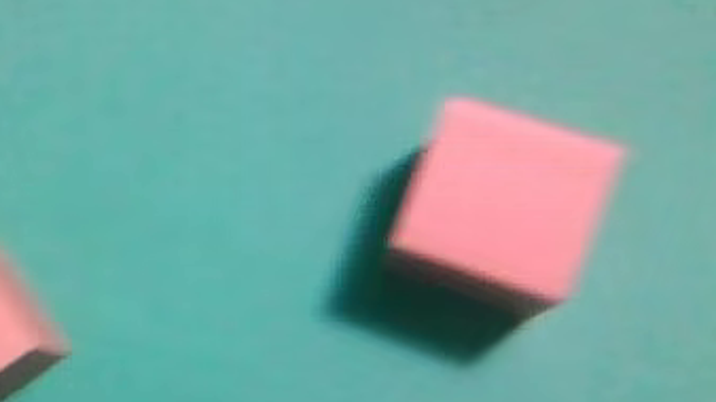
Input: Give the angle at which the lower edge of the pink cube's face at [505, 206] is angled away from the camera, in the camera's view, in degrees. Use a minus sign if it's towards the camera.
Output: -6
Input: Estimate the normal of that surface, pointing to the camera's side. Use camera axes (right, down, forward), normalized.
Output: (-0.01, -0.11, -0.99)
